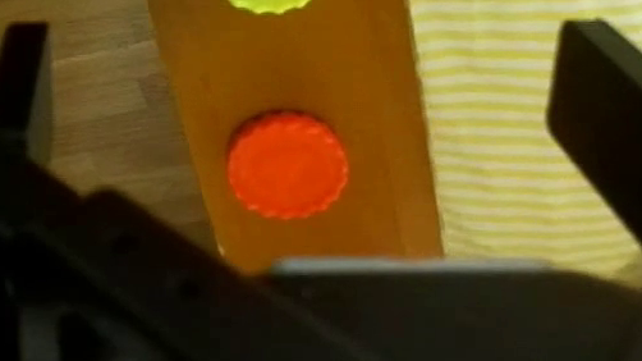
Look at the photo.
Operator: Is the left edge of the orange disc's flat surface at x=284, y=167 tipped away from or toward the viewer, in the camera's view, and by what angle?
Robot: 5° toward
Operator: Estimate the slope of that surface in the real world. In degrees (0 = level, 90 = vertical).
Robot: 4°
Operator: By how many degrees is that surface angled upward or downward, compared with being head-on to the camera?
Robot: 37° down
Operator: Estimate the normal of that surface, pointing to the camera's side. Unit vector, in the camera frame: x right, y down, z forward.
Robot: (0.10, 0.60, -0.79)
